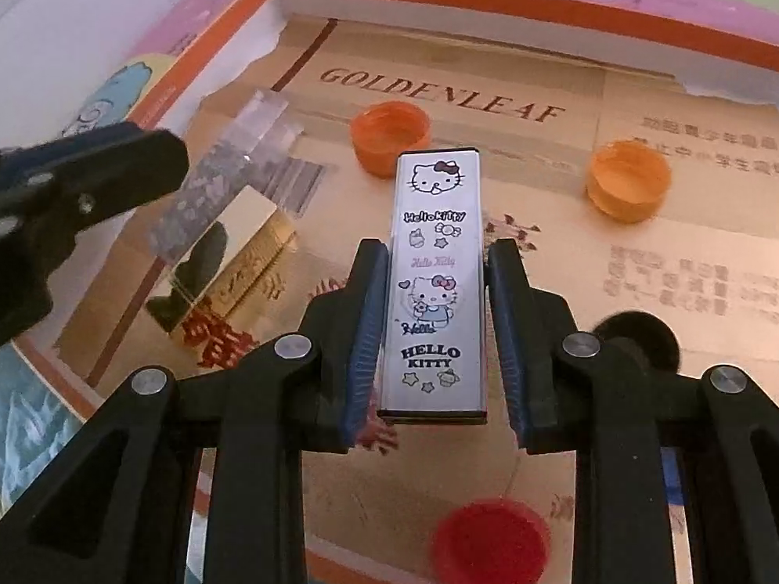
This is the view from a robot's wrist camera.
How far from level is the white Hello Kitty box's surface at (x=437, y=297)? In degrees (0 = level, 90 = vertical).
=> 4°.
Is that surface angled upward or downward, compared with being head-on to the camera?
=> Up.
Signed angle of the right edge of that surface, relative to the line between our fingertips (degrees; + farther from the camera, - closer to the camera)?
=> -4
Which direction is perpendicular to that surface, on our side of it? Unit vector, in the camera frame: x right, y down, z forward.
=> (-0.15, -0.35, -0.92)
